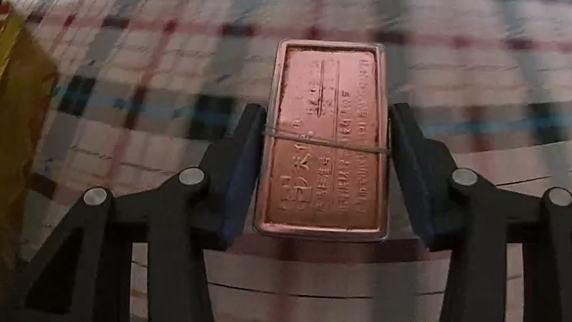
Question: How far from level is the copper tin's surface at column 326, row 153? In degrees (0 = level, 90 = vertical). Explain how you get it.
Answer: Normal (right, down, forward): x=-0.08, y=-0.28, z=-0.96
Up: x=-0.07, y=-0.34, z=-0.94
Result: 3°

